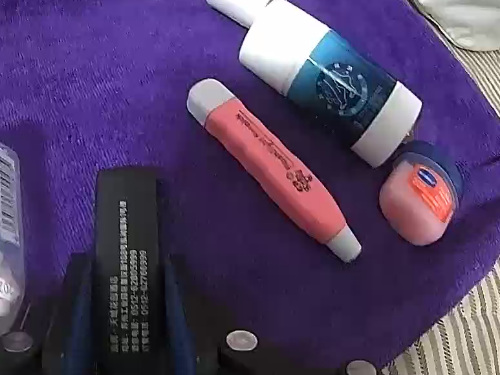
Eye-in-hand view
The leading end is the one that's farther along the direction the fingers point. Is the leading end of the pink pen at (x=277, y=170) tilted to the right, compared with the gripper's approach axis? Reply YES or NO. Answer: NO
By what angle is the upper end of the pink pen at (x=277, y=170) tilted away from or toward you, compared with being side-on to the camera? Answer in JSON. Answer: {"direction": "away", "degrees": 6}
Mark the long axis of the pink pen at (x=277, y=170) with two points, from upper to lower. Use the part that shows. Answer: (x=194, y=85) and (x=355, y=259)
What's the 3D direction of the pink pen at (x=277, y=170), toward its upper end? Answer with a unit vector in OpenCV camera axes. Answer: (-0.67, -0.73, 0.11)
